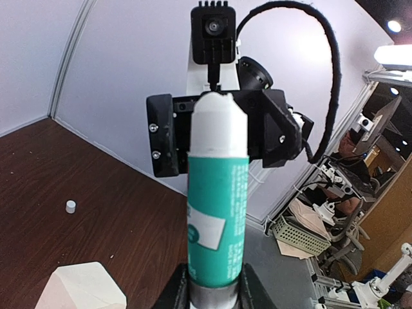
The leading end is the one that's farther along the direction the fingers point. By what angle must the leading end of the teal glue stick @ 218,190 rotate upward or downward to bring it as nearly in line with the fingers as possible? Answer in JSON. {"turn": "down", "degrees": 70}
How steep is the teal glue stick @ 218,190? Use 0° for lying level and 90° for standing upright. 57 deg
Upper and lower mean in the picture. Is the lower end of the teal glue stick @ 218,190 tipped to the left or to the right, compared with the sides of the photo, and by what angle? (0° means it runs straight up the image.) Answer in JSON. {"direction": "left", "degrees": 3}
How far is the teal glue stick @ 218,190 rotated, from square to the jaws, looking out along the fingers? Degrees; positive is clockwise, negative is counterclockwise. 3
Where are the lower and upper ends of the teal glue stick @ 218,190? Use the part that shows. 212,288 and 222,92
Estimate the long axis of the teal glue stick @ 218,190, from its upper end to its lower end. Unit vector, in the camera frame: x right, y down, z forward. (-0.04, 1.00, 0.05)
